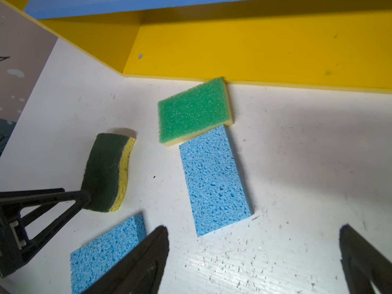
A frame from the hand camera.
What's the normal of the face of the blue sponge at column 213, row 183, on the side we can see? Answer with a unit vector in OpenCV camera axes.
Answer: (-0.54, -0.21, -0.82)
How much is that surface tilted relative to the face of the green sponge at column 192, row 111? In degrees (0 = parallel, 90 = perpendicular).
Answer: 1°
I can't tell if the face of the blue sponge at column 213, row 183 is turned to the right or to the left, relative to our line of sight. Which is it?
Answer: to the left
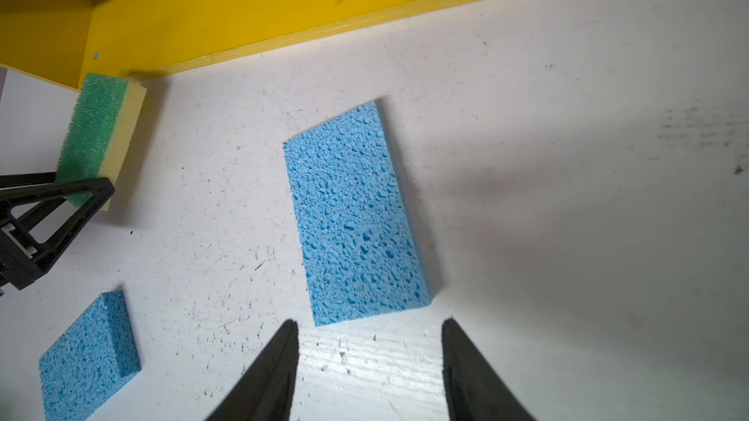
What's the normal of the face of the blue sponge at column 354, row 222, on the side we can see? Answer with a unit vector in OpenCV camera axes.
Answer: (-0.36, -0.05, -0.93)
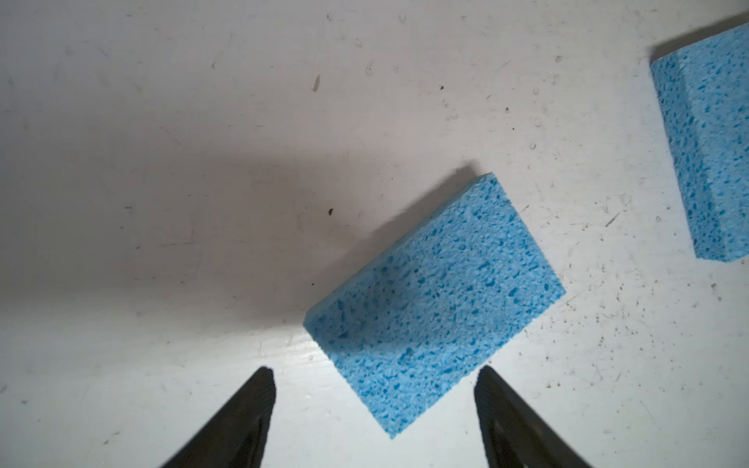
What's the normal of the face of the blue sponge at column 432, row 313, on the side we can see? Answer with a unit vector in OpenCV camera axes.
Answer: (0.13, 0.06, -0.99)
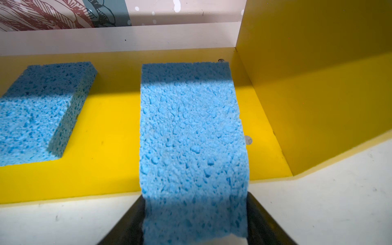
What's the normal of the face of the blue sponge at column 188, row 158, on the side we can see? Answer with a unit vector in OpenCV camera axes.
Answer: (0.06, -0.32, -0.95)
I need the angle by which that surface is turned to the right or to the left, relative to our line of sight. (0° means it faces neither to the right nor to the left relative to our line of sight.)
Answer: 0°
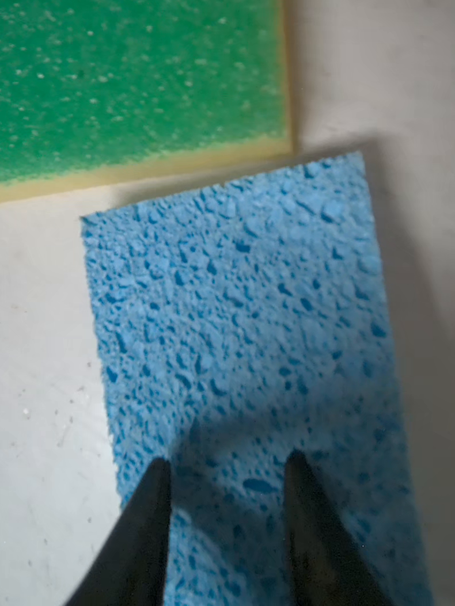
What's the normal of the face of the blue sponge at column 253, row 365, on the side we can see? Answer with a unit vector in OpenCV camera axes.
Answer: (-0.31, 0.12, -0.94)
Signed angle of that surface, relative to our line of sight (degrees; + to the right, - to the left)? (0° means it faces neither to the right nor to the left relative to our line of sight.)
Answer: -15
